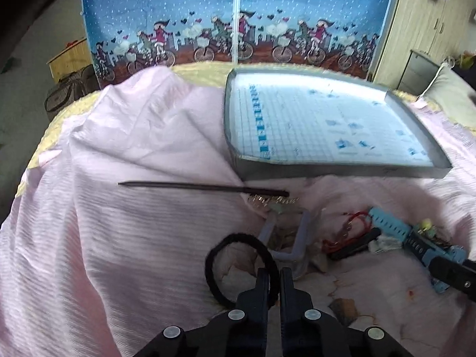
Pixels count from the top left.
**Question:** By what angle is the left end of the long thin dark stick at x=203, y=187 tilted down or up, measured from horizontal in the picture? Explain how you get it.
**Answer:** Ends: left x=118, y=183; right x=289, y=194
Result: up by 4°

